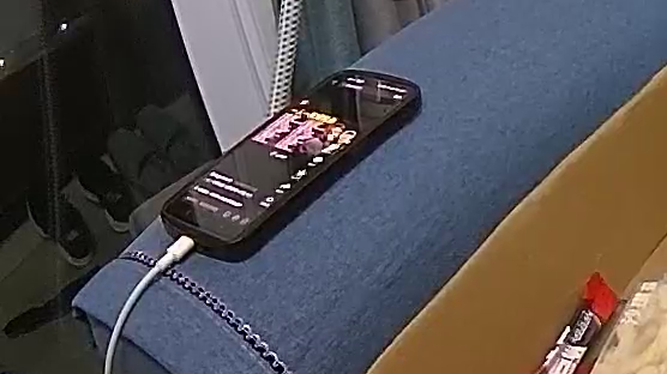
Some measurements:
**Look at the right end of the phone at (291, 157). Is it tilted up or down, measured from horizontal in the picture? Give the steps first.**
Ends: right (410, 72); left (178, 249)
Result: up

